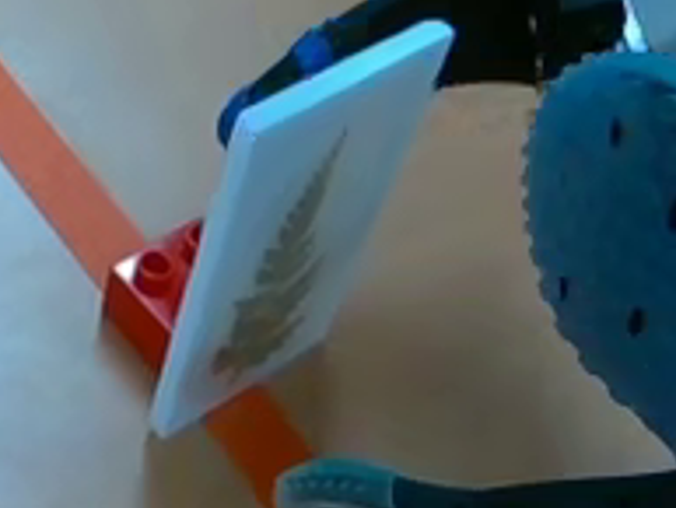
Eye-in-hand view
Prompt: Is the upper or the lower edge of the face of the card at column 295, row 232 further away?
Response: lower

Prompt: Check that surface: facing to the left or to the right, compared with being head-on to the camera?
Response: right

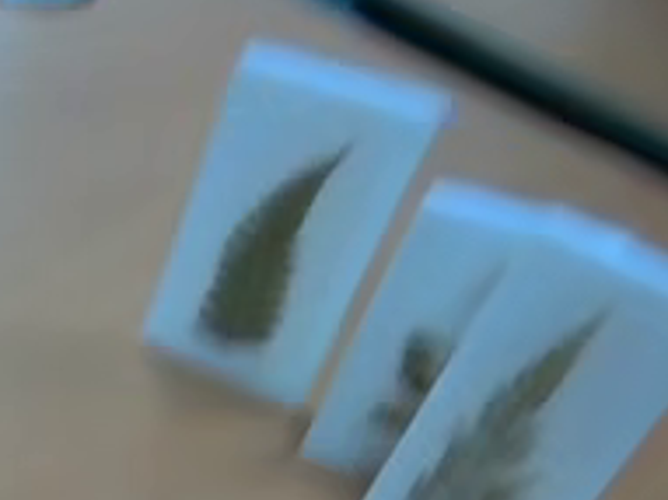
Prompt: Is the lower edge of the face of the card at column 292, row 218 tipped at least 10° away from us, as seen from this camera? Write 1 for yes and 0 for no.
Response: 1

